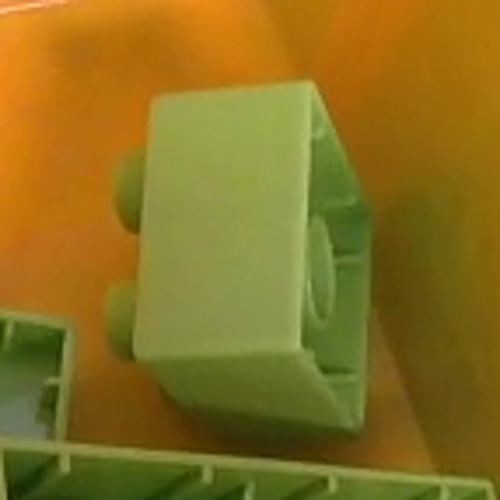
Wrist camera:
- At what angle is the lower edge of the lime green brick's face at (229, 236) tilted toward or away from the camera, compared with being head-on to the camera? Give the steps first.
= Normal (right, down, forward): [-0.27, -0.45, -0.85]
Result: toward by 28 degrees
